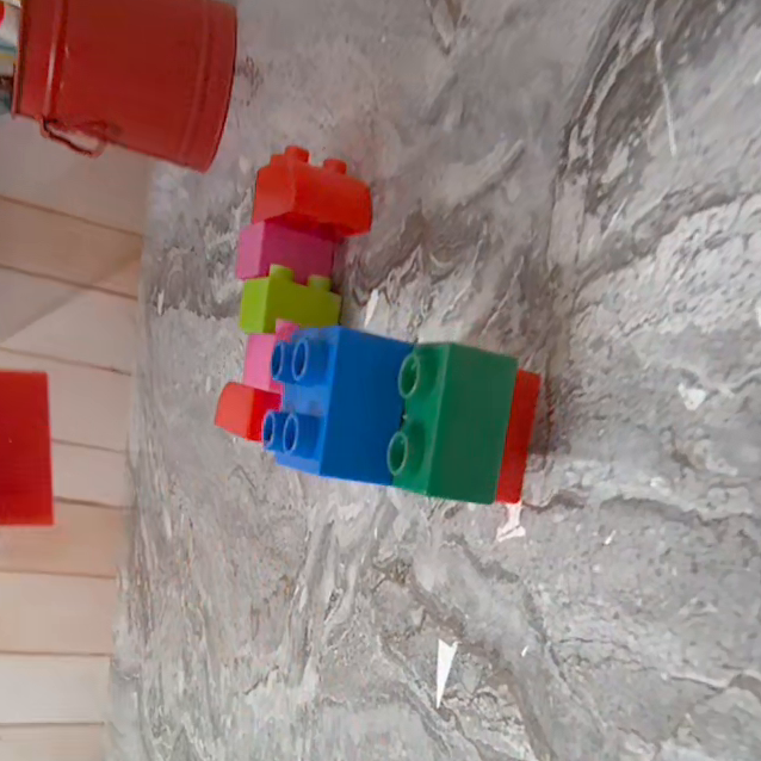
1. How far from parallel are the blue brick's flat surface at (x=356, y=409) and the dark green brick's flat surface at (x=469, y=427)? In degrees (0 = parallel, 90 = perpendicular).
9°
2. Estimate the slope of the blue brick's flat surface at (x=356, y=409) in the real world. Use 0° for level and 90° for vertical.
87°
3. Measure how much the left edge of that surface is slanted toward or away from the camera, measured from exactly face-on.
toward the camera by 21°
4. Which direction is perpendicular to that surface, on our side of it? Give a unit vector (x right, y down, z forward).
x=0.38, y=0.09, z=-0.92
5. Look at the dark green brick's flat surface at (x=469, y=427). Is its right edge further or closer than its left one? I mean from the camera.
further
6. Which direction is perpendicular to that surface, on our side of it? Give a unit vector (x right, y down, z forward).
x=0.51, y=0.07, z=-0.85
